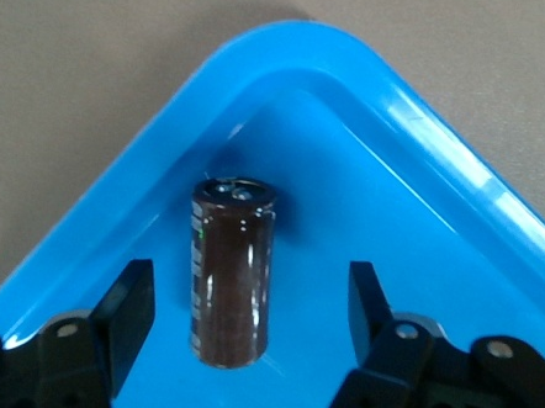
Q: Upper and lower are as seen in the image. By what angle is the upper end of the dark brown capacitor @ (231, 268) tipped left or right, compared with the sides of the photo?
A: 2° right
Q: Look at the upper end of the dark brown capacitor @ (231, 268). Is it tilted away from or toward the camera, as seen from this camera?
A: toward
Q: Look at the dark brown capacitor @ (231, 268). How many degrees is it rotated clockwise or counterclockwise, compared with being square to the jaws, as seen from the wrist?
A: 4° clockwise
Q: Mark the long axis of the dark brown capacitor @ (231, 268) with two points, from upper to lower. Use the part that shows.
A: (234, 177) and (228, 369)
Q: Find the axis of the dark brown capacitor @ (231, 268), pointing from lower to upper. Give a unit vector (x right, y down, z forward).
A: (0.04, -0.94, -0.33)
